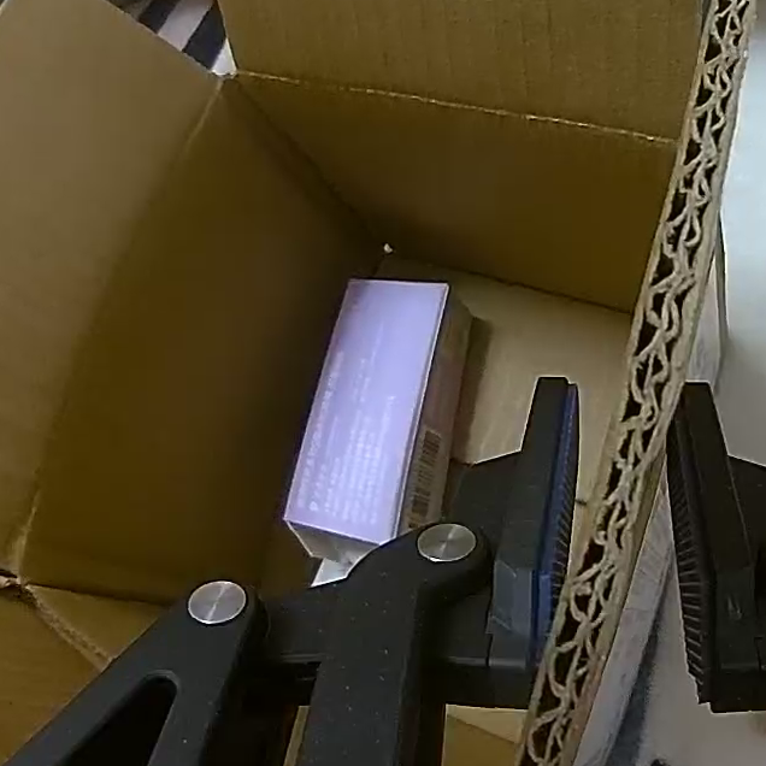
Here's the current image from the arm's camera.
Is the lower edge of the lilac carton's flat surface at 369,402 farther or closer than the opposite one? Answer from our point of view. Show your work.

Normal (right, down, forward): x=-0.41, y=-0.28, z=-0.87
Result: closer

